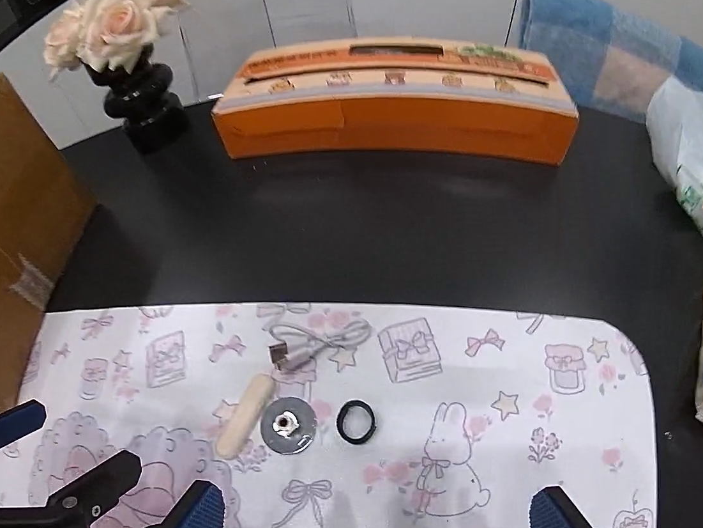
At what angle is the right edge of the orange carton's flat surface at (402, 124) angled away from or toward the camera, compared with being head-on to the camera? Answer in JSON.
{"direction": "toward", "degrees": 2}

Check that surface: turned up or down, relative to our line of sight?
down

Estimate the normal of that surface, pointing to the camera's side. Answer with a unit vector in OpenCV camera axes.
[-0.10, 0.82, -0.57]

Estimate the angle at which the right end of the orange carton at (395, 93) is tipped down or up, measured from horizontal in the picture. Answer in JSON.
{"direction": "none", "degrees": 0}

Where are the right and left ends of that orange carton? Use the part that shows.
(578, 114) and (212, 113)

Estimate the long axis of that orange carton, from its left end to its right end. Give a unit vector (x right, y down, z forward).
[0.99, 0.01, -0.16]

